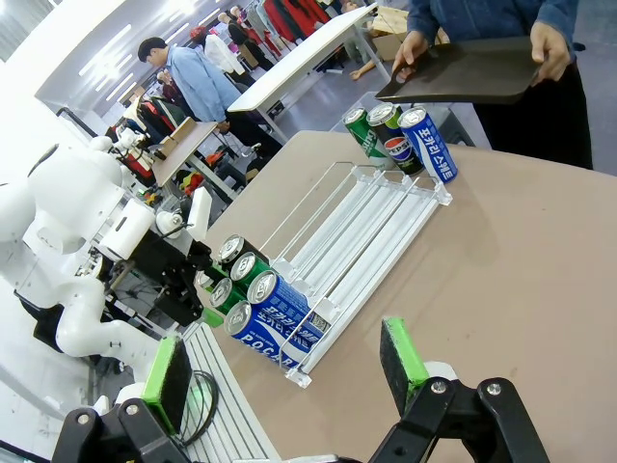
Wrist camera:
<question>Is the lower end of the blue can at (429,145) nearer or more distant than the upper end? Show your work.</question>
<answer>Ends: lower (449,181); upper (407,110)
Axis, upper to lower (right, down, forward): x=0.61, y=0.66, z=0.44
Result: More distant.</answer>
